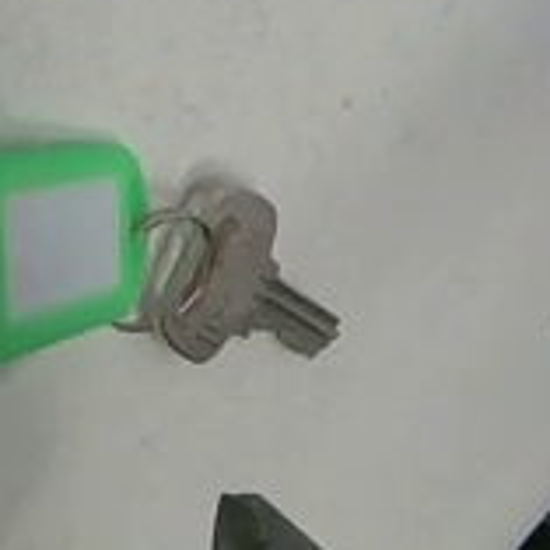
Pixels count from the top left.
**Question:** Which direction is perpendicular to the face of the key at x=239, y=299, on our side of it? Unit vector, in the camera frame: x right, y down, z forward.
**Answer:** [0.78, 0.34, -0.52]

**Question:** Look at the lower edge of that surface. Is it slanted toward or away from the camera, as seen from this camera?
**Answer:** away from the camera

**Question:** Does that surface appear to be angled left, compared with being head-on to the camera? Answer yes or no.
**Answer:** no

